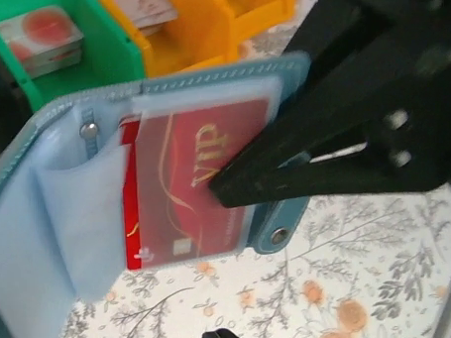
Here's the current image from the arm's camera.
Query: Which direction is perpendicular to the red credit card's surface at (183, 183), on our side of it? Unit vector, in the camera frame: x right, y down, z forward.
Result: x=0.36, y=0.60, z=-0.72
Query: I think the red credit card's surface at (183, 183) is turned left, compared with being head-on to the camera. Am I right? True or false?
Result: false
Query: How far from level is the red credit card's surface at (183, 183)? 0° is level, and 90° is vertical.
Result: 66°
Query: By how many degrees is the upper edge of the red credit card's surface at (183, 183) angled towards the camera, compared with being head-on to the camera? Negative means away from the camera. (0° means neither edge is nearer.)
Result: 41
